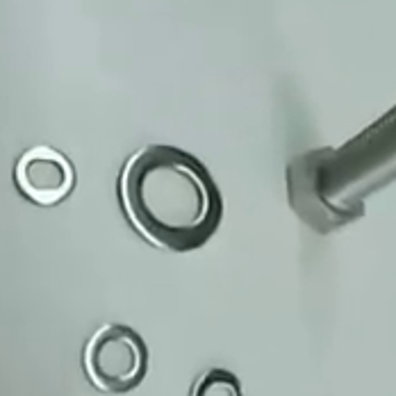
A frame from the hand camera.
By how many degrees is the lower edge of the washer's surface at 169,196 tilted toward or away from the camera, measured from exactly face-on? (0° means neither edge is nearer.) 25° toward.
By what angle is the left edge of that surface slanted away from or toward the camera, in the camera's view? 25° toward.
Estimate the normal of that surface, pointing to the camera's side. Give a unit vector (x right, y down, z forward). x=0.44, y=-0.39, z=-0.81
